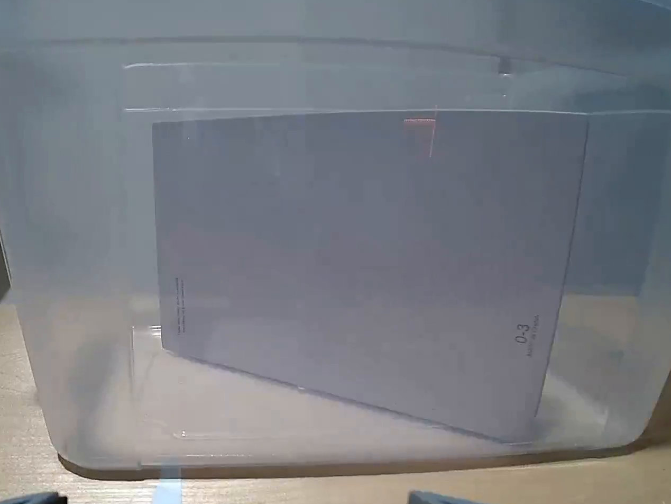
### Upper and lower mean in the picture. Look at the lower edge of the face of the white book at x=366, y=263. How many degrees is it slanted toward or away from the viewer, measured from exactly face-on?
Away by 18 degrees.

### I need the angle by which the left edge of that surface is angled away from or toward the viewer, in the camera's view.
Toward by 17 degrees.

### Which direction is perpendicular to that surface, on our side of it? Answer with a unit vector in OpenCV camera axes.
[0.23, 0.27, -0.94]

